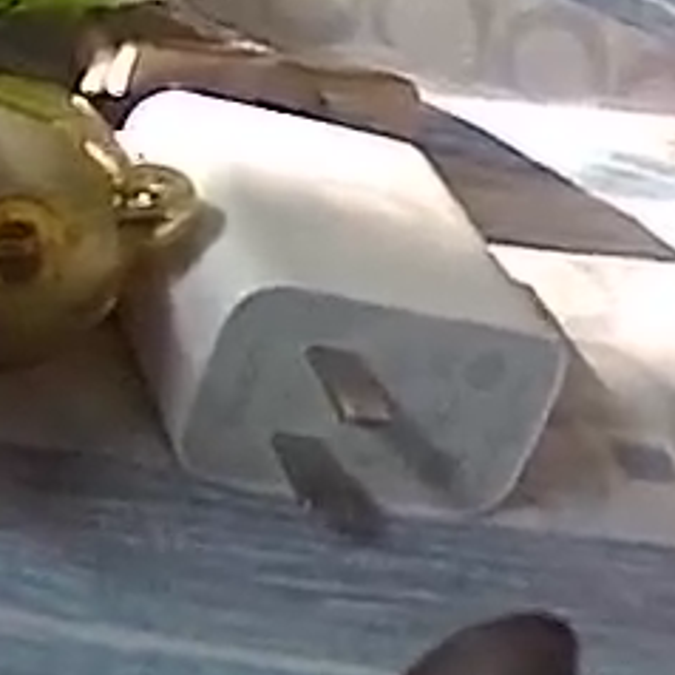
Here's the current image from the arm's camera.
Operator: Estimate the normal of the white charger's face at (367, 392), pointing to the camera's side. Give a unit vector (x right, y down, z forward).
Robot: [0.33, 0.43, -0.84]
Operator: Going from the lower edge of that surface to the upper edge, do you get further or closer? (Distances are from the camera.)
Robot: closer
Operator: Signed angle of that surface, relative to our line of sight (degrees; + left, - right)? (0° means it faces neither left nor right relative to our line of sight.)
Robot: -22
